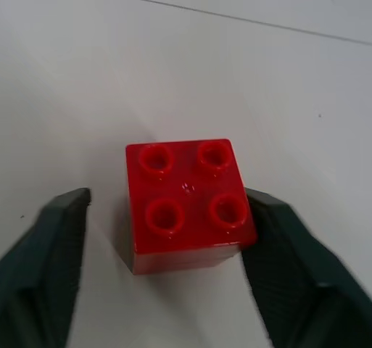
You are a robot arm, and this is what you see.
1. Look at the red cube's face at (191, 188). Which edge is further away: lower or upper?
Upper.
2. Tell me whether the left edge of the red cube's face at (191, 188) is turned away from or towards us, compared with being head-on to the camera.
Towards.
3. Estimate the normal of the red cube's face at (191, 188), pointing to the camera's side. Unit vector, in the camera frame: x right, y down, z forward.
x=0.13, y=-0.42, z=-0.90
